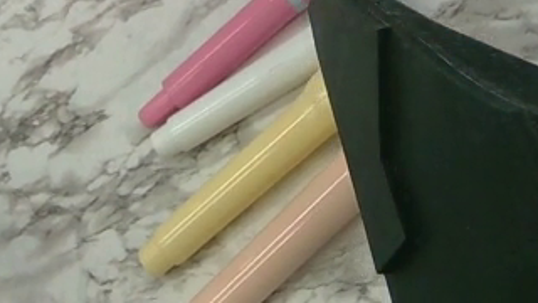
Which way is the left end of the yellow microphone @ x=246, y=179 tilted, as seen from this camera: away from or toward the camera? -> Away from the camera
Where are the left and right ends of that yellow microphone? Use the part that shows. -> x=146, y=268 and x=340, y=94
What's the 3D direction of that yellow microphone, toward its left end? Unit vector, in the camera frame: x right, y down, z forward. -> (-0.74, 0.64, 0.21)
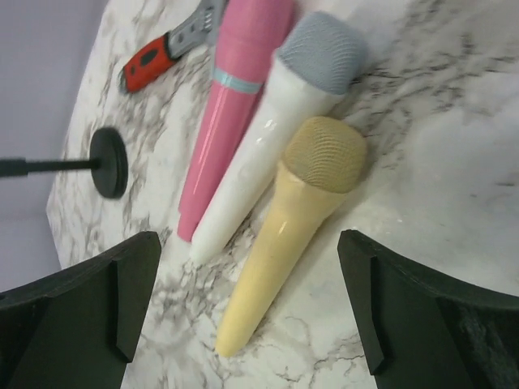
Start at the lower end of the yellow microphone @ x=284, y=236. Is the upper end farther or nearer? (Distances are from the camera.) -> Nearer
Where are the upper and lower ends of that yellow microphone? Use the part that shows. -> x=342, y=122 and x=222, y=356
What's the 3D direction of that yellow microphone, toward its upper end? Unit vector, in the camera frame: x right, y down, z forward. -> (0.31, -0.76, -0.57)
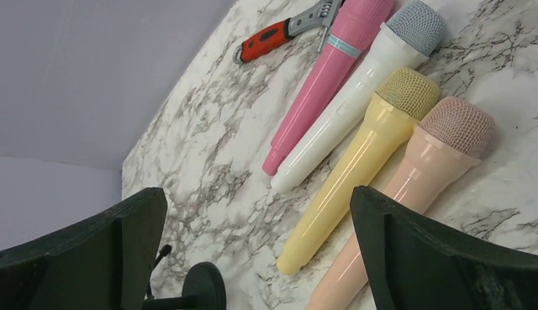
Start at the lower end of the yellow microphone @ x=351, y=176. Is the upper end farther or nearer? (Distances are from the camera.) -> Nearer
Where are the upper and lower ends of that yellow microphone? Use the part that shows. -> x=422, y=74 and x=282, y=273
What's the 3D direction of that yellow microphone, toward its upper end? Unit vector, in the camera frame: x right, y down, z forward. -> (0.42, -0.78, -0.45)
